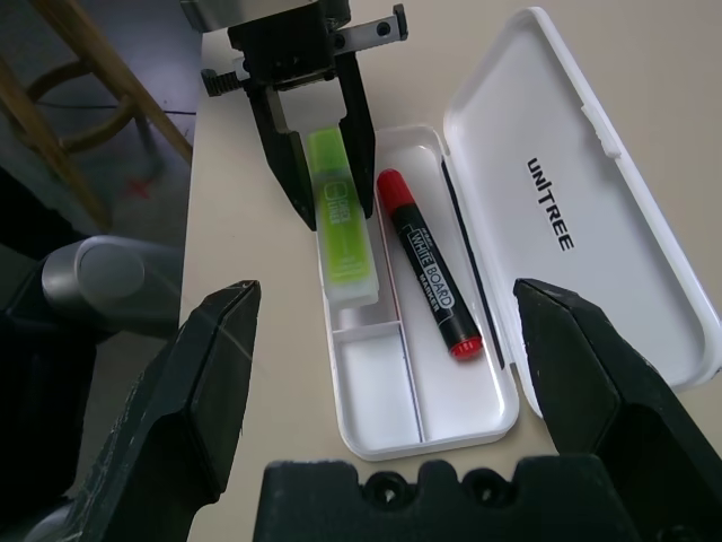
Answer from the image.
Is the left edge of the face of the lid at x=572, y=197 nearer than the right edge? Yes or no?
No.
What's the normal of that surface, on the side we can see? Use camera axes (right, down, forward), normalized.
[-0.92, -0.06, -0.38]
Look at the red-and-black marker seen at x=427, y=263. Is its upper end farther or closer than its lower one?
Farther.
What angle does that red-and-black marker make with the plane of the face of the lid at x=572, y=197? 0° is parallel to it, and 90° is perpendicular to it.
10°.
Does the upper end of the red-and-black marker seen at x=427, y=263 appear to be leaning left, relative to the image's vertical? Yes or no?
Yes.
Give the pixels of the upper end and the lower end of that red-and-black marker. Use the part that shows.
x=383, y=171 and x=471, y=358
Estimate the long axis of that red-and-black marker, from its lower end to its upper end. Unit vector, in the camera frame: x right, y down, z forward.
[-0.32, -0.83, 0.47]
